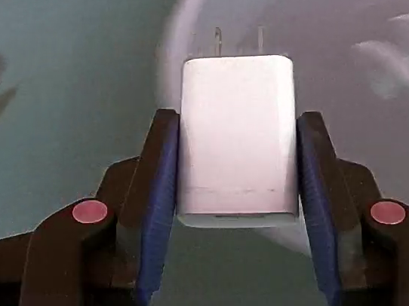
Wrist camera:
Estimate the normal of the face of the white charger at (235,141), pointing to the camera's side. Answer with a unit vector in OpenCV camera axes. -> x=-0.14, y=-0.24, z=-0.96
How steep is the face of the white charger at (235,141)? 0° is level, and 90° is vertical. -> 20 degrees
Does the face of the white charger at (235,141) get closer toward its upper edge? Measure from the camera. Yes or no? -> no
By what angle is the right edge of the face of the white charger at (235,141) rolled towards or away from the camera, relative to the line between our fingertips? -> 5 degrees towards the camera
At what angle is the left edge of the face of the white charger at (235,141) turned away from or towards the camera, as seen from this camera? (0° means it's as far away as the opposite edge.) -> 5 degrees away from the camera
